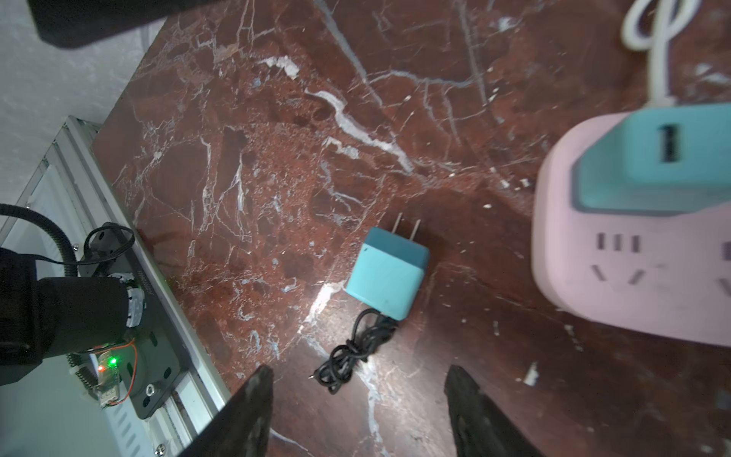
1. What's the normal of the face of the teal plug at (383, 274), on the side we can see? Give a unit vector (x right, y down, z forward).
[-0.29, -0.21, -0.93]
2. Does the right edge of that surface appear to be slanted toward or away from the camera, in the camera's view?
Toward.
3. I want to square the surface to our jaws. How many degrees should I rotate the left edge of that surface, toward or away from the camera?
Turn it 19 degrees toward the camera.
